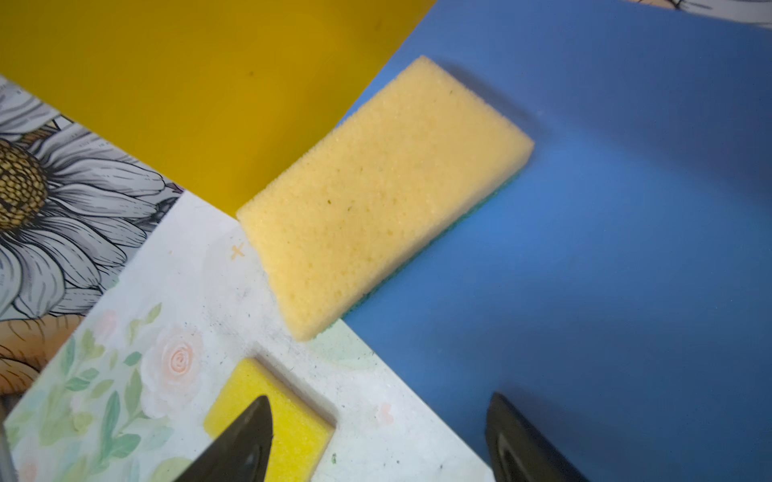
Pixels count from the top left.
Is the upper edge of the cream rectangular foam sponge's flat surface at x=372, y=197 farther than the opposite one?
yes

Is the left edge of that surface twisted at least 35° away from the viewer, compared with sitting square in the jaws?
no

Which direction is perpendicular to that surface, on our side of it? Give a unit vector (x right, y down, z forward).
x=-0.24, y=-0.34, z=-0.91

